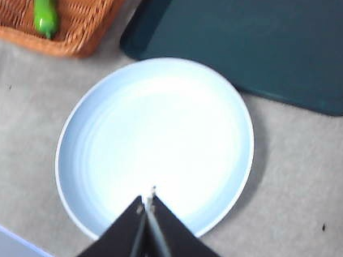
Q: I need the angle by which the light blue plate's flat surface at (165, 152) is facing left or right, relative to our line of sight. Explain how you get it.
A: Normal (right, down, forward): (-0.26, -0.40, -0.88)
Result: Left by 17 degrees.
